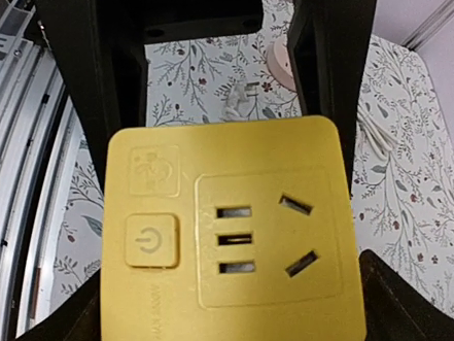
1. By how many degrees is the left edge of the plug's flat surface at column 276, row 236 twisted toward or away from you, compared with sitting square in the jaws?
0°
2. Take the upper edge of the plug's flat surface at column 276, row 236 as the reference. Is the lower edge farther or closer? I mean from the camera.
closer
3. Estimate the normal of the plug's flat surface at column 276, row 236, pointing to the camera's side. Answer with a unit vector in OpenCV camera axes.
x=-0.05, y=-0.32, z=-0.94
